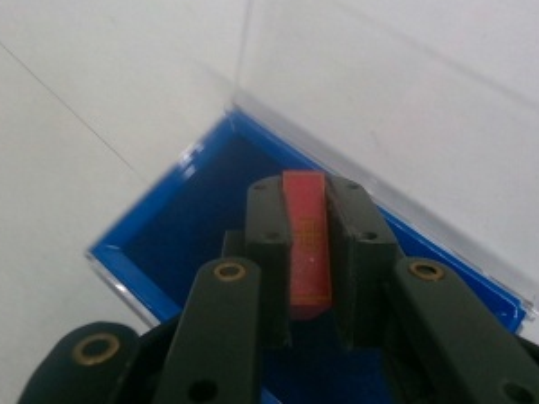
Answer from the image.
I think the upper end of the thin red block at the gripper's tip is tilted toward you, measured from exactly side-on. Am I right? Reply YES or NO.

NO

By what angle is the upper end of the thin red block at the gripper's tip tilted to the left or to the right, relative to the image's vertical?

To the left by 3°.

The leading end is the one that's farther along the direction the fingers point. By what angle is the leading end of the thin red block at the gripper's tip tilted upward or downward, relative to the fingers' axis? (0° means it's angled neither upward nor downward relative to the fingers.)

Upward by 44°.

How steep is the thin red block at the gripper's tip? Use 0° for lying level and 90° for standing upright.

3°.

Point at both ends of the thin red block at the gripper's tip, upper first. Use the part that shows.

(307, 169) and (314, 318)

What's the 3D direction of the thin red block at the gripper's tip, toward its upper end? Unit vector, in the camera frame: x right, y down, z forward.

(0.01, -0.90, 0.43)

